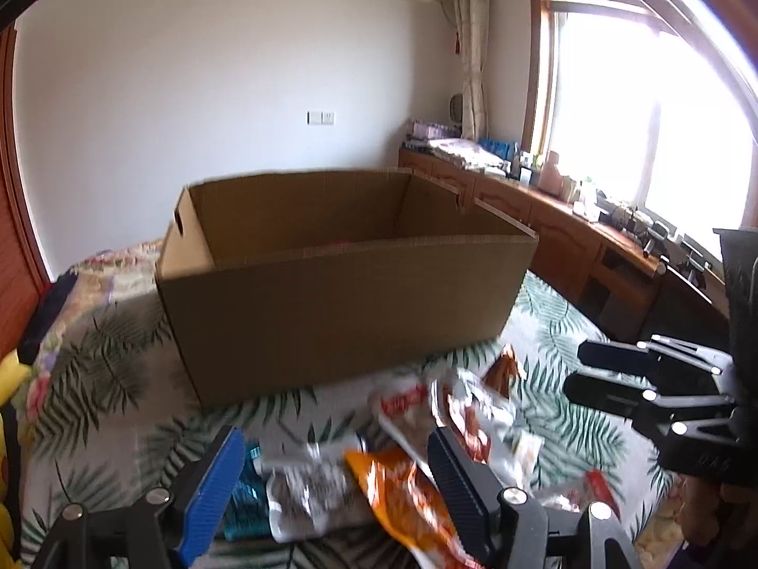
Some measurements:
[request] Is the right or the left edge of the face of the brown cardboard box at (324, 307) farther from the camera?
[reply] the right edge
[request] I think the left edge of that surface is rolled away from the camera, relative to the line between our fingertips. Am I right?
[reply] nope
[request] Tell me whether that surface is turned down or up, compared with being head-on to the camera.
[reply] down
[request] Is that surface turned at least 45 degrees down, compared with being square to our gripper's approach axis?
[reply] nope
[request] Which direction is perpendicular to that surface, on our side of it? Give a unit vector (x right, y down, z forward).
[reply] (0.43, 0.55, -0.72)
